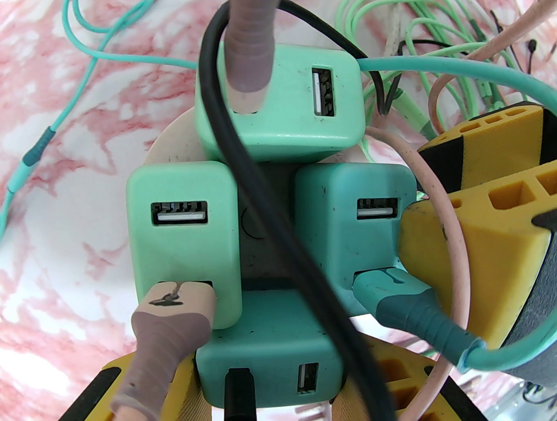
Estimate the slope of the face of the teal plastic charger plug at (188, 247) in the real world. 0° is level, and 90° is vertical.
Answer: 2°
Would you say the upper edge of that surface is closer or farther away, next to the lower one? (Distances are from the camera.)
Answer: closer
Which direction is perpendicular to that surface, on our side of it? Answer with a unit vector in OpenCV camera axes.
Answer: (0.14, 0.11, -0.98)
